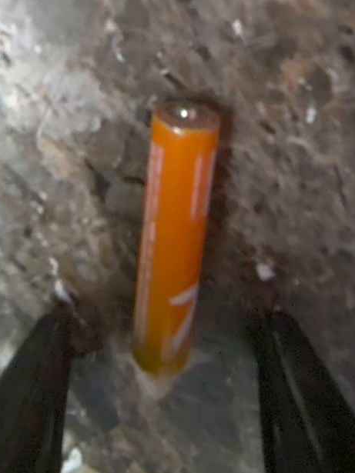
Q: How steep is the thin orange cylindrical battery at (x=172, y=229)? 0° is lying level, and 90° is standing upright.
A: 3°
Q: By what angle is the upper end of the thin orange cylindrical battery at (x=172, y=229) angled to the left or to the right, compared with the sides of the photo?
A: 6° to the right
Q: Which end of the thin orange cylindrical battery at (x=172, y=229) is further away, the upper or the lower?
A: the lower end
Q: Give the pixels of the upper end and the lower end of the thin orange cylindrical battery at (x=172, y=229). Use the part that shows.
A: (x=186, y=101) and (x=157, y=376)
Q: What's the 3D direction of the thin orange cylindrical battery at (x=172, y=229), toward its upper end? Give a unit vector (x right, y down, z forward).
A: (0.10, -0.78, -0.62)
